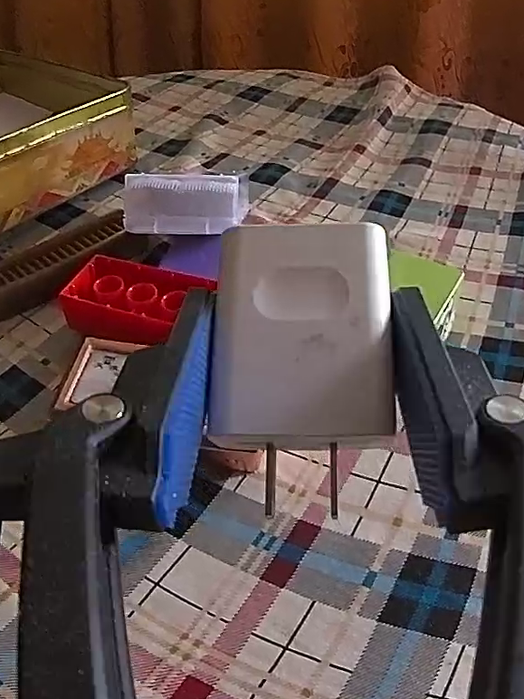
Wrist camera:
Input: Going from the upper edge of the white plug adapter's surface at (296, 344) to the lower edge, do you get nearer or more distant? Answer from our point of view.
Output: nearer
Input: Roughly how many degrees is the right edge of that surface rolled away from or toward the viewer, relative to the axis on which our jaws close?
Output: 2° toward the viewer
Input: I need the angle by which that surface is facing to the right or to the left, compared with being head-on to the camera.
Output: 2° to the left
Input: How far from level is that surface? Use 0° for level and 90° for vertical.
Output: 30°
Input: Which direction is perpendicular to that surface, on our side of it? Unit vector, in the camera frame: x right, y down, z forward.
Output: (-0.10, -0.27, -0.96)
